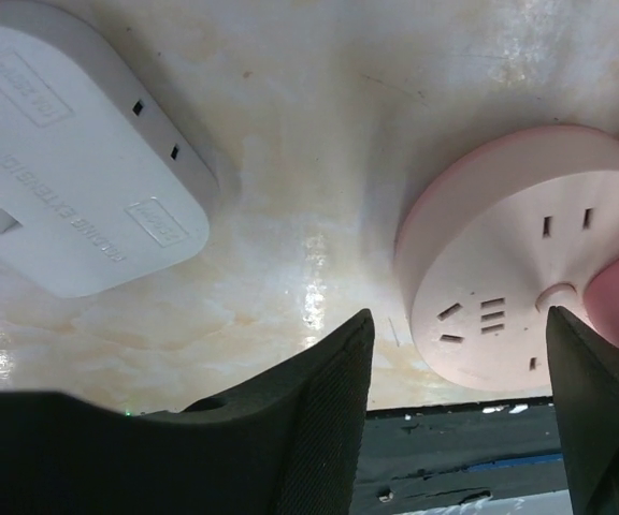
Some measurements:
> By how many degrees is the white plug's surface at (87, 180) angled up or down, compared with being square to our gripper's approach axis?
8° up
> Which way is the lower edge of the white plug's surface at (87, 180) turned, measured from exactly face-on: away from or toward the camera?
away
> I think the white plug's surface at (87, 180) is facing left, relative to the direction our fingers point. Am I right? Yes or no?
no
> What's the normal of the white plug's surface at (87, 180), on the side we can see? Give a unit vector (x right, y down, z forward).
[0.00, 0.65, -0.76]
